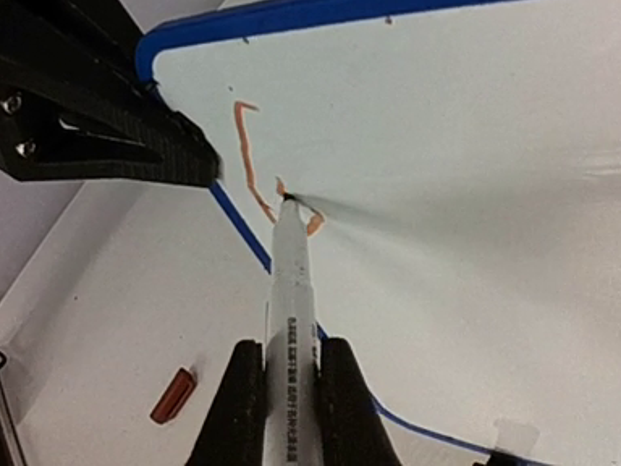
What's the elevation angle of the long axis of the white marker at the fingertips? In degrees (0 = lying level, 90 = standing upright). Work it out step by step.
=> Ends: upper (x=290, y=199); lower (x=292, y=465)
Axis, lower to upper (right, down, forward): (-0.03, -0.55, 0.84)
Up: (-0.55, -0.40, -0.73)
Result: 22 degrees
